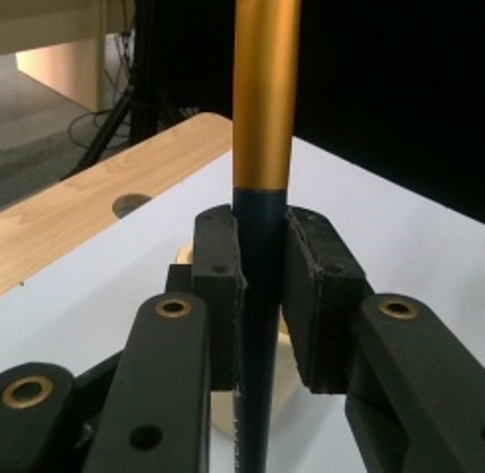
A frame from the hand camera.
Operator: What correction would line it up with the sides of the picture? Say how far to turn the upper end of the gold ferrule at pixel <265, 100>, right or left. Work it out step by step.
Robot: Ends: upper <271, 0>; lower <260, 189>
Result: Turn it left by 3°.
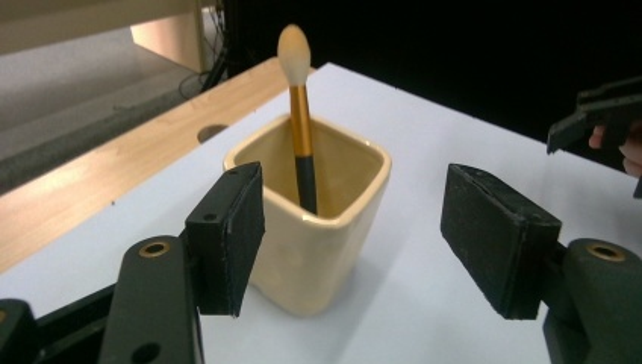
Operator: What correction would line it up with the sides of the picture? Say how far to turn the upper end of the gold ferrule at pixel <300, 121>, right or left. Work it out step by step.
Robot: Ends: upper <298, 86>; lower <303, 155>
Result: Turn it right by 4°.
